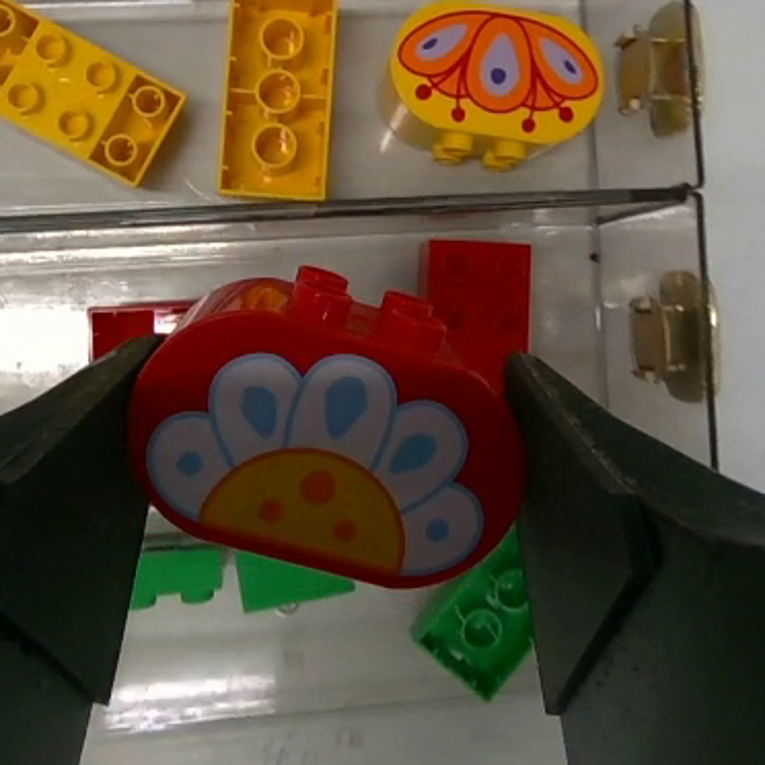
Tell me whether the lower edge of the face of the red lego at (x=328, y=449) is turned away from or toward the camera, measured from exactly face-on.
Away
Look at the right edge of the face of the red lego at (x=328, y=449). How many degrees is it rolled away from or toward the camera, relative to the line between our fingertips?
0°
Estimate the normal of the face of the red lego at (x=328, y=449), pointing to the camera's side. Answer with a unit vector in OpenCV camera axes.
x=0.01, y=0.40, z=-0.92
